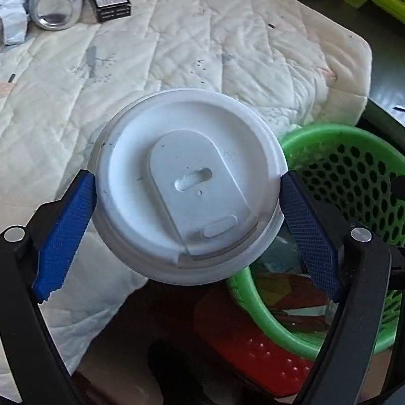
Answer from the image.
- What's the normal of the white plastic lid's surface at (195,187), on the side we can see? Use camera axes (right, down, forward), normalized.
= x=0.08, y=-0.13, z=-0.99
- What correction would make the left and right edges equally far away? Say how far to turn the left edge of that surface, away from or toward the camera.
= turn it 3 degrees away from the camera
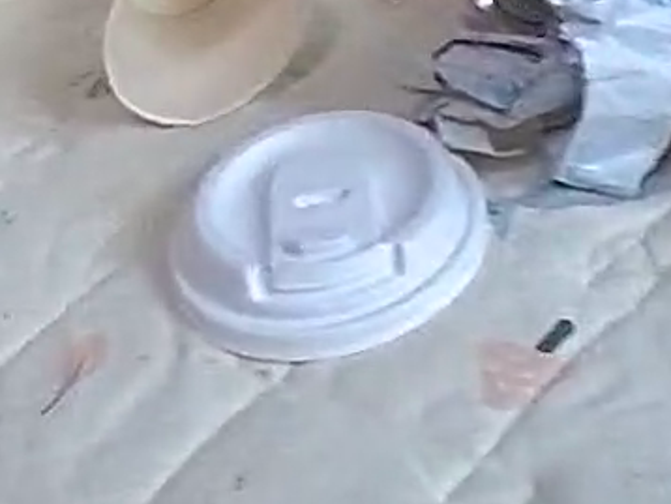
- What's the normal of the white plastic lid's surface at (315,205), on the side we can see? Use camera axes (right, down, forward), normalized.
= x=-0.14, y=-0.72, z=-0.68
